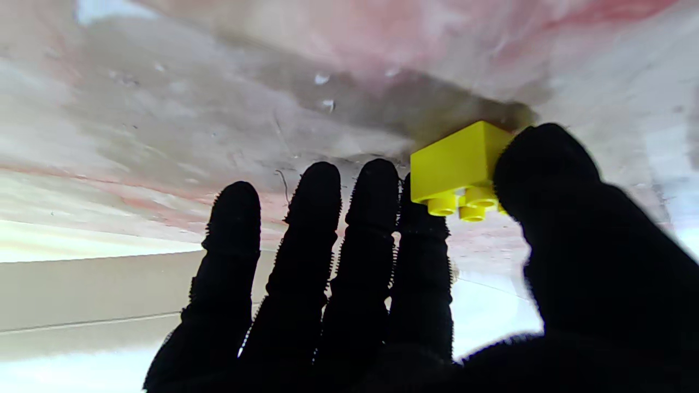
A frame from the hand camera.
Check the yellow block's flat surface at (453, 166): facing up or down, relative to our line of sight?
Up.
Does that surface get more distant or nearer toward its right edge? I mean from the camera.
Nearer.
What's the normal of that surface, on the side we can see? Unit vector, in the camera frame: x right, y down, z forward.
x=-0.81, y=-0.15, z=-0.57
